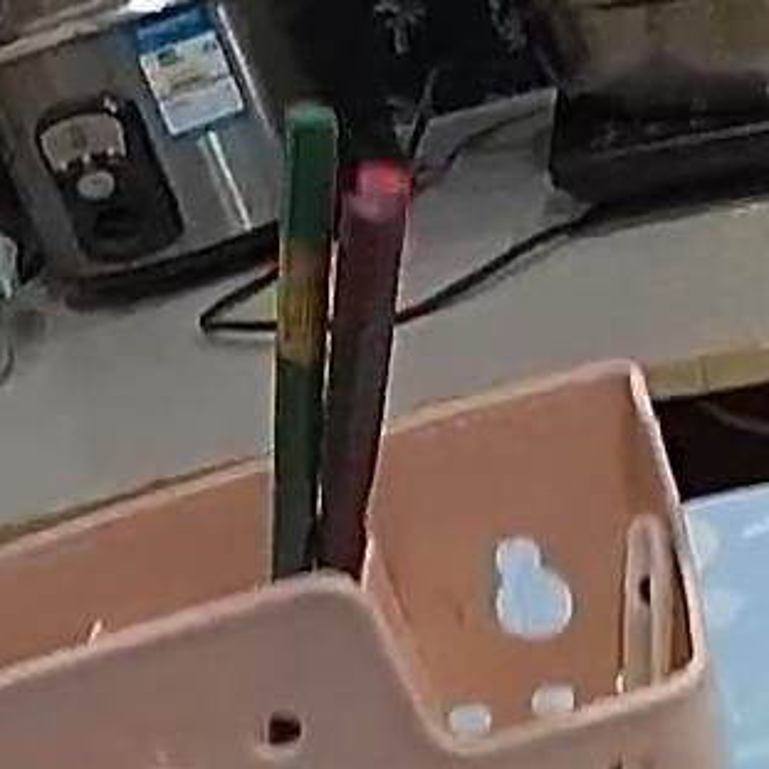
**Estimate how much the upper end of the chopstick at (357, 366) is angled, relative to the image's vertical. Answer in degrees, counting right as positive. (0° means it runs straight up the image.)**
6

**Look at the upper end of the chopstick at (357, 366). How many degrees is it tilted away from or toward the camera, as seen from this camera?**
toward the camera by 33°

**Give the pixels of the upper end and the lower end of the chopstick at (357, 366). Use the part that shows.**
(379, 162) and (334, 571)

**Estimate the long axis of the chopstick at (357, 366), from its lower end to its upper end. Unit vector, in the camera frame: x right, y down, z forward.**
[0.10, -0.84, -0.54]

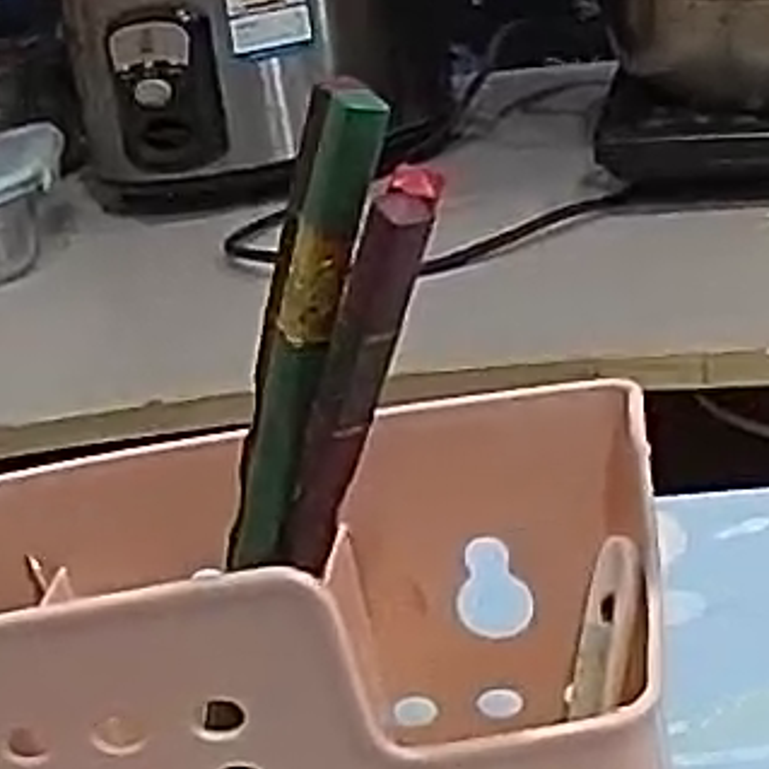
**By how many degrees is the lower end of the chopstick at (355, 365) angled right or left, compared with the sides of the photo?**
left by 17°

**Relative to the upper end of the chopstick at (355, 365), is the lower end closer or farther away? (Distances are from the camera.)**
farther away

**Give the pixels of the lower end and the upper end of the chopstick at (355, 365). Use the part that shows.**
(295, 567) and (420, 165)

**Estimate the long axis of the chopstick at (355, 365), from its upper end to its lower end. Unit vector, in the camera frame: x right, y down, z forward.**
[-0.23, 0.75, 0.62]

